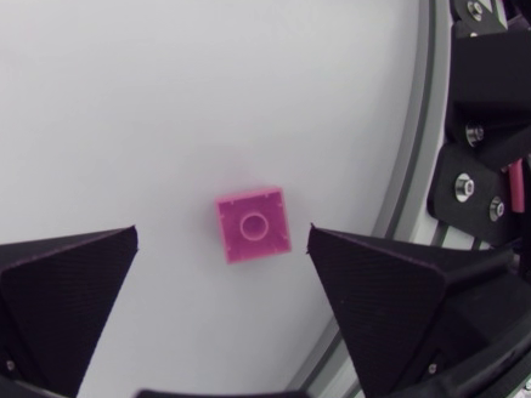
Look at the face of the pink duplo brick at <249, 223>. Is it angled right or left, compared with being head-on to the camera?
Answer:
Right
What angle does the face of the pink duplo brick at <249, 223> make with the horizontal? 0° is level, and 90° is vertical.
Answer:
17 deg
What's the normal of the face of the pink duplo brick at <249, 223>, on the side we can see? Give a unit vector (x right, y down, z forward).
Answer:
[0.37, -0.05, -0.93]
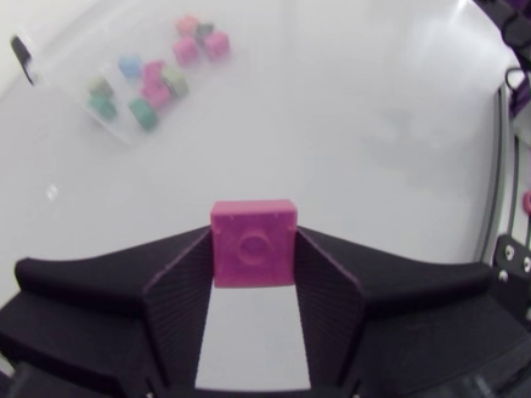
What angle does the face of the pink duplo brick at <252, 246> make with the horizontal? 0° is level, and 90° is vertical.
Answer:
31 deg
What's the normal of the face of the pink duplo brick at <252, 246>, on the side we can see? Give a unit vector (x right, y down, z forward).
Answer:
[0.05, 0.21, -0.98]
